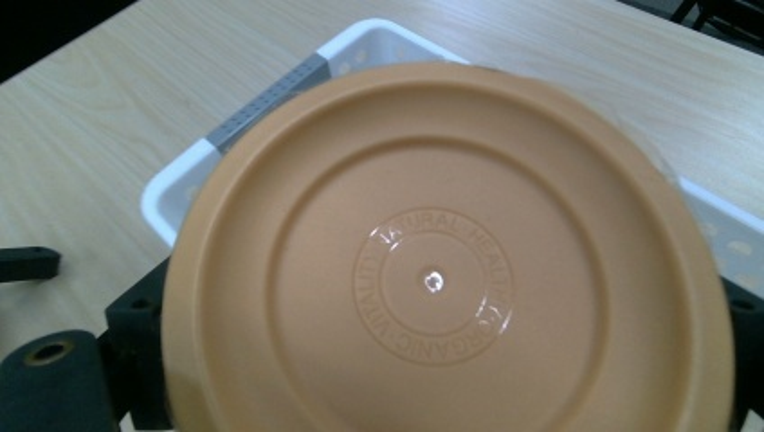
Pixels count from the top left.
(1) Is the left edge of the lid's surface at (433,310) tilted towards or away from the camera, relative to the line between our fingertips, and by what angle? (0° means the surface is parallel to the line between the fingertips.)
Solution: Away by 1 deg
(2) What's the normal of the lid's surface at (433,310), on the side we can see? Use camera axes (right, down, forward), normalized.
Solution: [-0.01, -0.30, -0.95]
